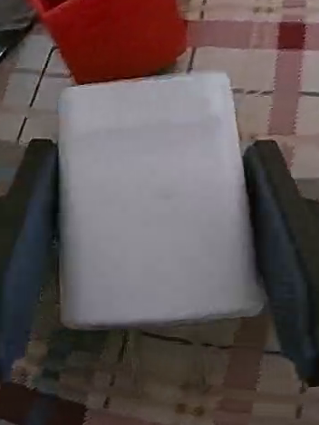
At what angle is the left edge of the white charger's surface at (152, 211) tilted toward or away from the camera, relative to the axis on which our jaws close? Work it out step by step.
Normal (right, down, forward): [-0.08, -0.26, -0.96]
Line between the fingertips: [1.00, 0.00, 0.02]
Result: 6 deg away
